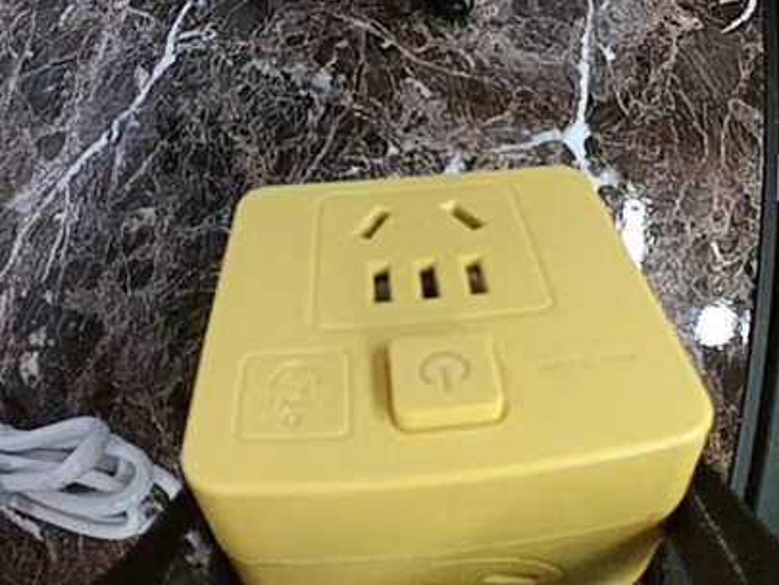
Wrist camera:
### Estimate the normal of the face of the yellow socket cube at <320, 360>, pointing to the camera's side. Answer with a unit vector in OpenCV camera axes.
[-0.07, -0.73, -0.67]

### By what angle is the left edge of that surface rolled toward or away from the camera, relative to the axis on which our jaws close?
0 degrees.

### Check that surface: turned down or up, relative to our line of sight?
Up.

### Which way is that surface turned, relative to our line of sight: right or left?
Left.

